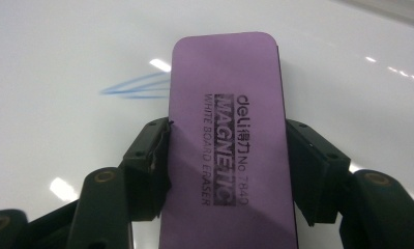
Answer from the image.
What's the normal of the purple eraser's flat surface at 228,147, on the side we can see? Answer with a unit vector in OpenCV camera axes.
x=-0.09, y=-0.23, z=-0.97
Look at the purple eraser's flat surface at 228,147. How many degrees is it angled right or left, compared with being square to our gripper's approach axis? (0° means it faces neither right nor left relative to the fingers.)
8° left
